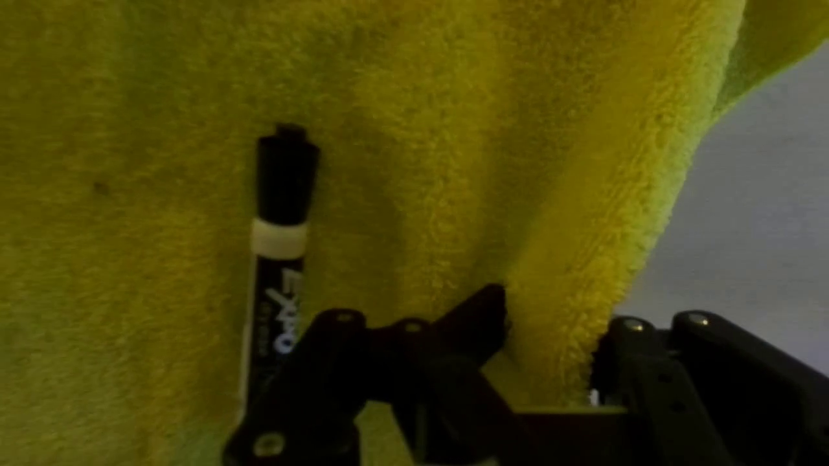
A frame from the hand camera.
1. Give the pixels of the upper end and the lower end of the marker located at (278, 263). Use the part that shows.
(292, 125) and (262, 409)
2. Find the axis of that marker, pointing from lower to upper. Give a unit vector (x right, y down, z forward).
x=0.16, y=-0.97, z=-0.20
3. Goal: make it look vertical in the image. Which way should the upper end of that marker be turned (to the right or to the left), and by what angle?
turn it 6° left
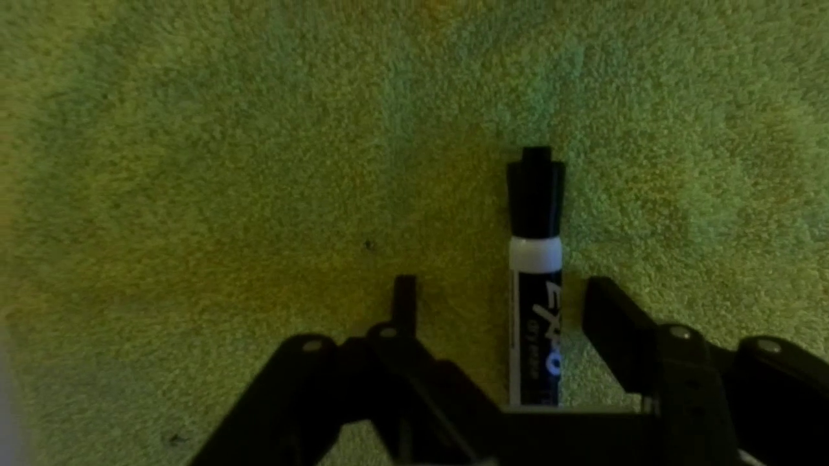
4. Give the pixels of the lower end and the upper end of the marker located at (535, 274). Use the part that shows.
(537, 407) and (534, 147)
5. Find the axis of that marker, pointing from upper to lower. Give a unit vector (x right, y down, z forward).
x=0.05, y=0.99, z=0.14
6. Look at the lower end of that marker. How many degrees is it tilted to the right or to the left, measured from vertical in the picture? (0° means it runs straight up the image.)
1° right
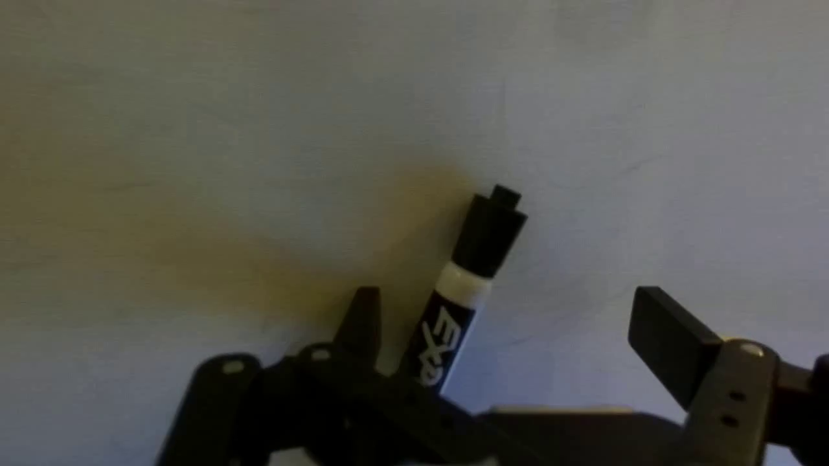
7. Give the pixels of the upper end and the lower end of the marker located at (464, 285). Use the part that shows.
(507, 188) and (419, 384)
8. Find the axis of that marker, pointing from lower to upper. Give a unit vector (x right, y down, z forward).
x=0.39, y=-0.91, z=-0.15
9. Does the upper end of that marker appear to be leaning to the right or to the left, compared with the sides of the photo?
right
